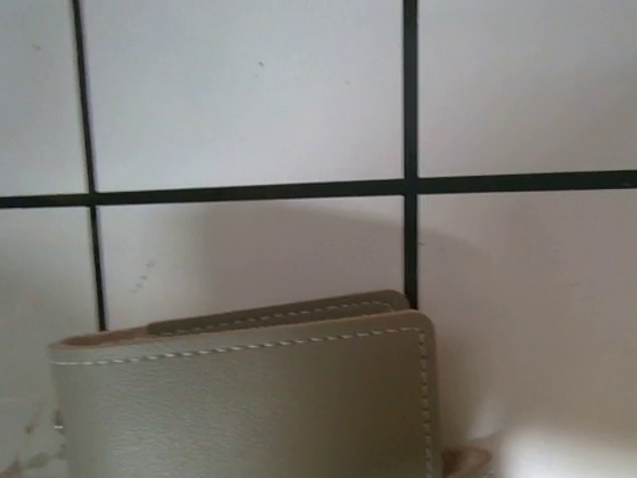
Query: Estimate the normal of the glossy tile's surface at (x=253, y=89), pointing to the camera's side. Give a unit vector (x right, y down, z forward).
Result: x=-0.47, y=-0.02, z=-0.88
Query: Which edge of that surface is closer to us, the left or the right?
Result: the right edge
